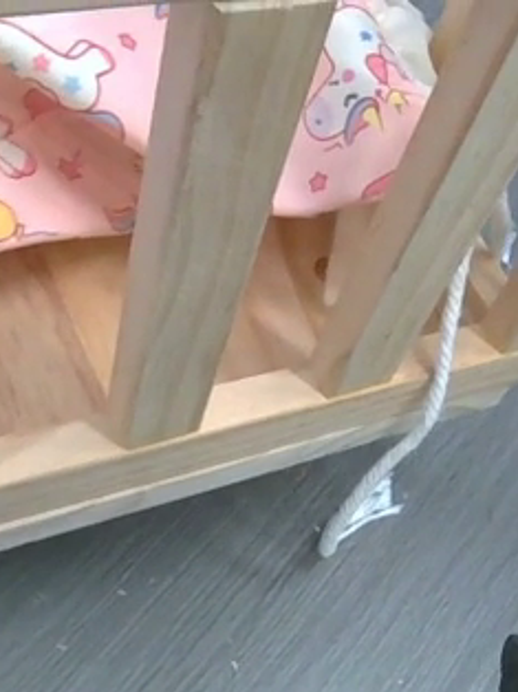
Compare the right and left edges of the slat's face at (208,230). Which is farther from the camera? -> Right
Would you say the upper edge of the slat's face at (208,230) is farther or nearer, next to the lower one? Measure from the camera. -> Nearer
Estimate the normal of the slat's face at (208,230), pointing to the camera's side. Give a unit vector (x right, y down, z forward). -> x=0.41, y=0.74, z=-0.53
